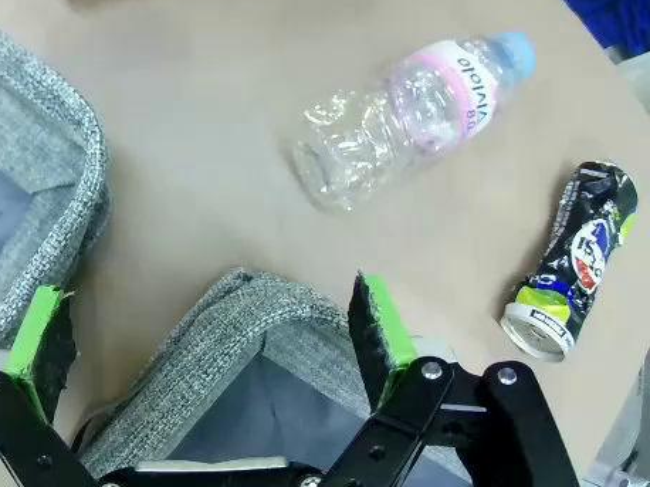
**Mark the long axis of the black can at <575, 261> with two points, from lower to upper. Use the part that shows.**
<529, 354> and <612, 163>

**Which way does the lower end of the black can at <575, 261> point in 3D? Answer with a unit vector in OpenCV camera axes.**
[-0.57, 0.78, -0.24]

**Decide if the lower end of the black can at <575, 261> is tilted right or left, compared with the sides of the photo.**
Left

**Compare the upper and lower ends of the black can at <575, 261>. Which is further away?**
The upper end

